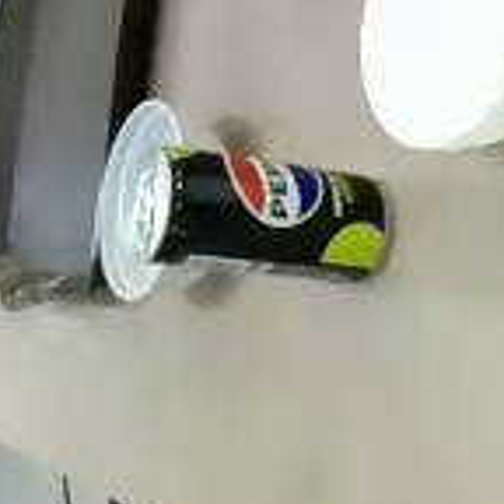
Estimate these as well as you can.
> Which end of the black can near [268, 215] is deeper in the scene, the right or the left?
the right end
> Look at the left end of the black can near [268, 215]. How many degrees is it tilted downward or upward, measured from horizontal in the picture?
9° upward
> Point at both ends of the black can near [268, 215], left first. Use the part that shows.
[146, 196] and [390, 236]
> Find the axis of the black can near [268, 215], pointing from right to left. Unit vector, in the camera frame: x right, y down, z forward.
(-0.88, -0.13, -0.45)
